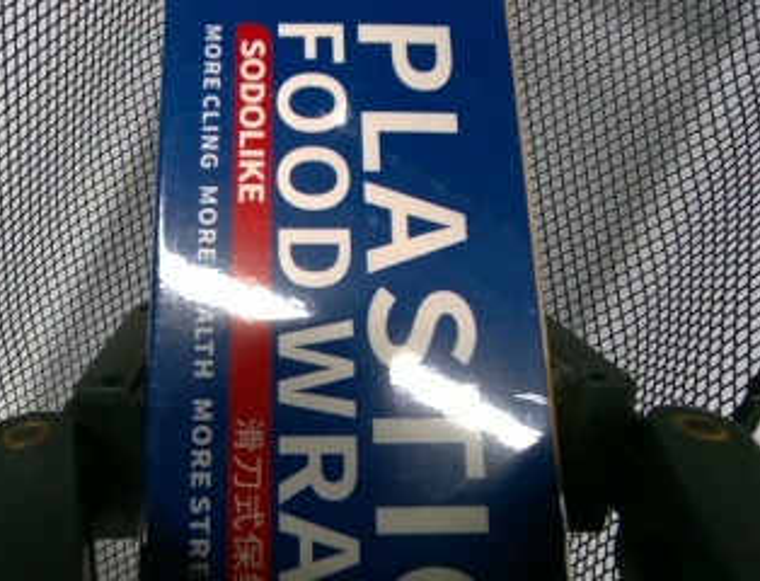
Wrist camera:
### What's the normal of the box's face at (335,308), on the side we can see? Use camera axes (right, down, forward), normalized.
x=0.18, y=-0.18, z=-0.97

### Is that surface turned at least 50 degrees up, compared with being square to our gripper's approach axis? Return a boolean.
False

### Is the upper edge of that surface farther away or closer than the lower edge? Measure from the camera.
Farther away.

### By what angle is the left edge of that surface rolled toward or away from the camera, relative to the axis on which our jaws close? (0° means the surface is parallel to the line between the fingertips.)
0 degrees.

